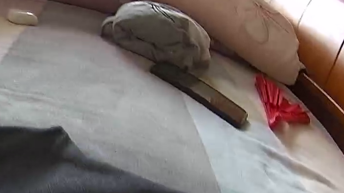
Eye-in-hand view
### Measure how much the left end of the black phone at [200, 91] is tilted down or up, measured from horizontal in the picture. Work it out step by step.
Ends: left [153, 63]; right [245, 122]
Result: Up by 33 deg

